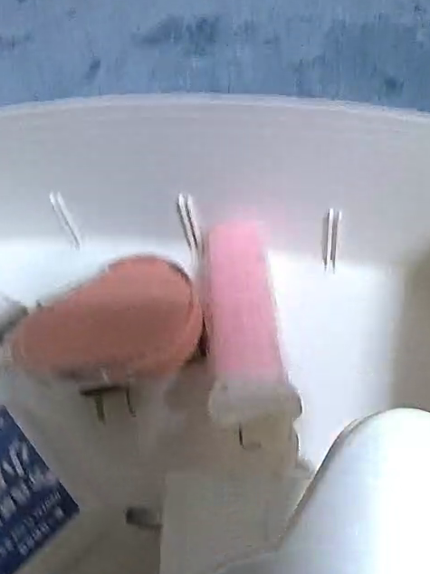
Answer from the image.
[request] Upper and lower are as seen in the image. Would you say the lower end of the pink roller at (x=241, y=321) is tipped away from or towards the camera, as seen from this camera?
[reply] towards
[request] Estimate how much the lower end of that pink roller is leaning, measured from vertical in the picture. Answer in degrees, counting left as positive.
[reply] -8
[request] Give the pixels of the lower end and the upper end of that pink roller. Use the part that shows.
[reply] (x=254, y=422) and (x=227, y=220)
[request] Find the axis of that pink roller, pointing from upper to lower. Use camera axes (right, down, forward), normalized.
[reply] (0.05, 0.60, -0.80)
